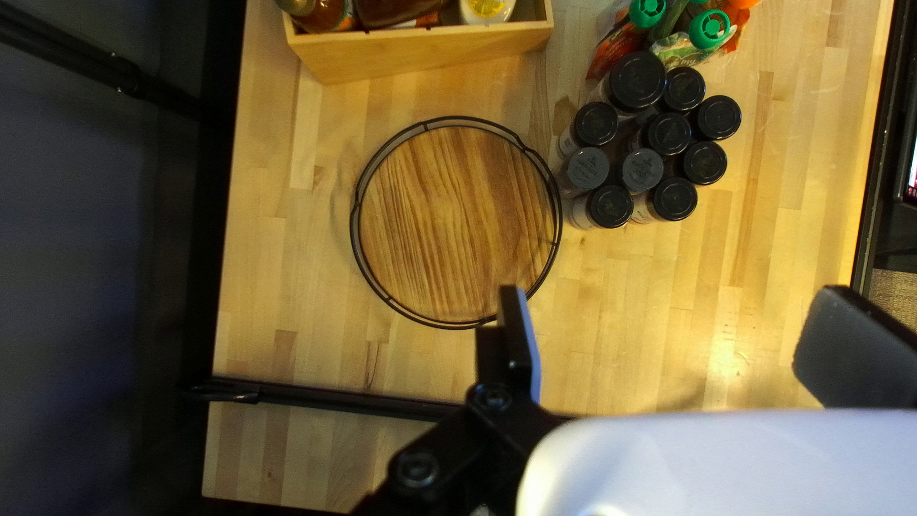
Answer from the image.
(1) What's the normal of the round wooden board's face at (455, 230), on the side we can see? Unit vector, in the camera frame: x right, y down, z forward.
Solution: x=-0.02, y=0.03, z=-1.00
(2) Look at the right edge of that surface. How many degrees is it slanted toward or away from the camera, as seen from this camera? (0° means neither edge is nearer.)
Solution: Toward by 1°
